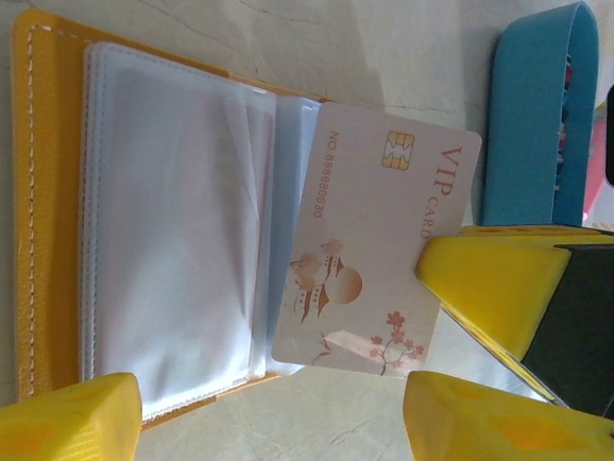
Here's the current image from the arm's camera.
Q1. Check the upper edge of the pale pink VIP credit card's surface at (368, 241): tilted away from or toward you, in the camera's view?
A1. Toward.

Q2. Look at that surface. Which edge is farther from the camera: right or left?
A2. Right.

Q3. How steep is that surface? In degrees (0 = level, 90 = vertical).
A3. 42°.

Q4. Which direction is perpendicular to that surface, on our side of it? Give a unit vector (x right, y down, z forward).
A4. x=0.12, y=0.15, z=-0.98

